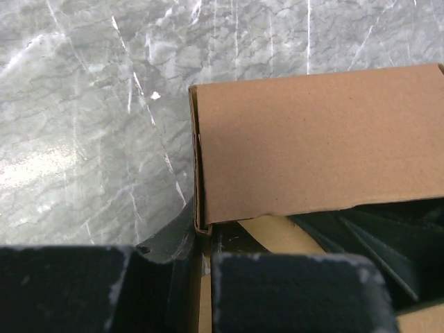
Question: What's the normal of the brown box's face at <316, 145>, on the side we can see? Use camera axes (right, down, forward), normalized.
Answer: x=-0.02, y=-0.50, z=-0.87

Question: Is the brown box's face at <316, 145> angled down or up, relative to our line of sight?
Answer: up

